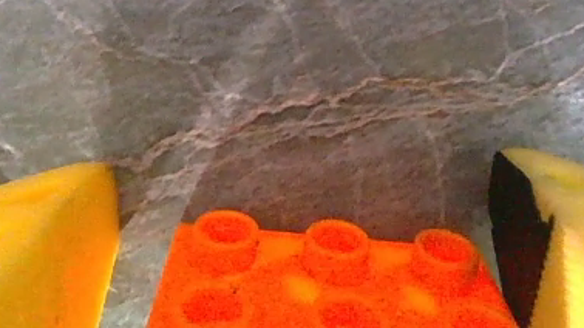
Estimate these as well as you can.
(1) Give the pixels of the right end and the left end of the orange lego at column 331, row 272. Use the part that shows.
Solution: column 511, row 285 and column 157, row 258
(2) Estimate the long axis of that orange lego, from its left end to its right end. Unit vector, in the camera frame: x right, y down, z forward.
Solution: x=1.00, y=0.08, z=0.00
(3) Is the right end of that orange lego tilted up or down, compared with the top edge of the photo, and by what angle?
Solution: down by 4°
